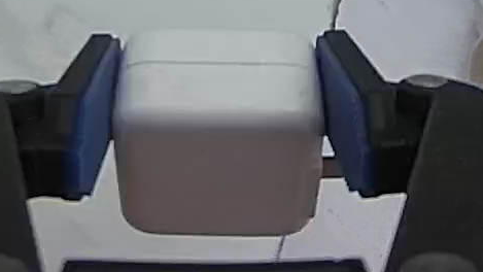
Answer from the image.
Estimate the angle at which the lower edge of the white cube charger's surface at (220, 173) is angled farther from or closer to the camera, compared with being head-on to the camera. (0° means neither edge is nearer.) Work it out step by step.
Normal (right, down, forward): x=0.03, y=0.67, z=-0.74
Result: Farther from the camera by 45°
